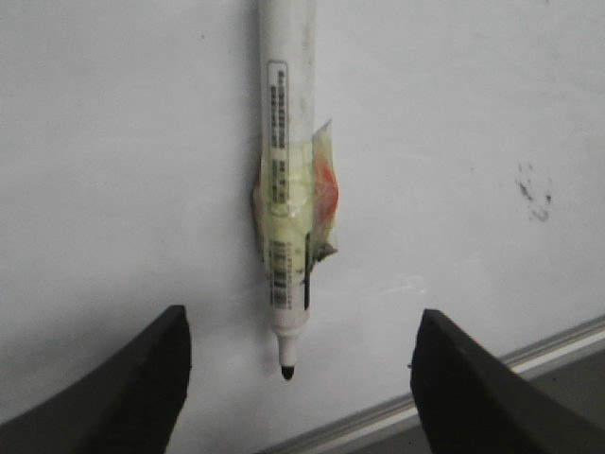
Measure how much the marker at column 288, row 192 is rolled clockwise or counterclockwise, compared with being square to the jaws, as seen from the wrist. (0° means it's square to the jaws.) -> 2° counterclockwise.
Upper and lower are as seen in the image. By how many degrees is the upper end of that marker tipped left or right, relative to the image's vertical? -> 0°.
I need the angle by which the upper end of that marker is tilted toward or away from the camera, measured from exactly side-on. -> 23° toward.
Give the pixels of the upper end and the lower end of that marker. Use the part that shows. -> column 288, row 0 and column 288, row 379
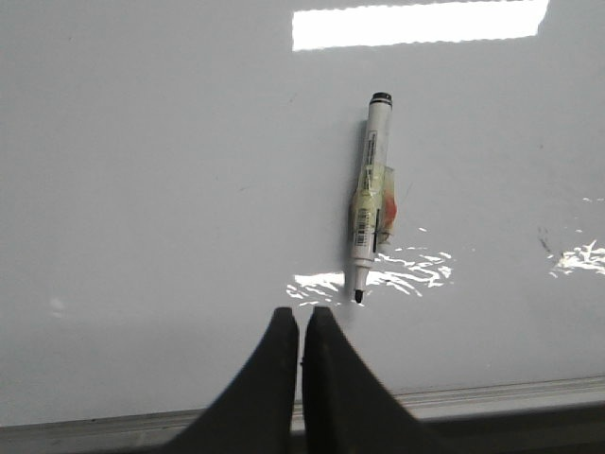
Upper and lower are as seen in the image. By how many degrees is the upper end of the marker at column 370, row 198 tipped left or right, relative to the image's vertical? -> 7° right.
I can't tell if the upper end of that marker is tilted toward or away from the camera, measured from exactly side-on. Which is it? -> Away.
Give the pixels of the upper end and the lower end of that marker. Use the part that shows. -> column 382, row 92 and column 358, row 302
